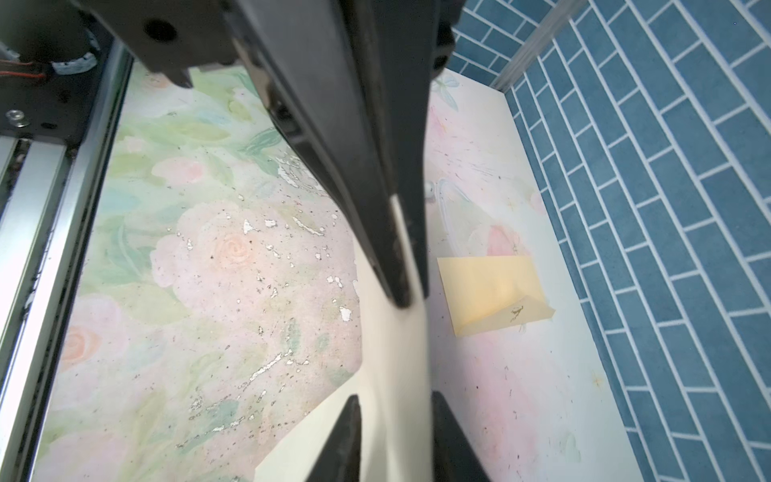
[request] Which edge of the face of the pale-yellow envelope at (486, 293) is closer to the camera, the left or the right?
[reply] left
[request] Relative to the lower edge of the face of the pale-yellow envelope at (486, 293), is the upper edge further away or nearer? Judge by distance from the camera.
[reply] further away
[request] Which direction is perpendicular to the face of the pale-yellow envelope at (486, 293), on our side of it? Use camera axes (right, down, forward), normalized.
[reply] x=0.42, y=-0.41, z=-0.81
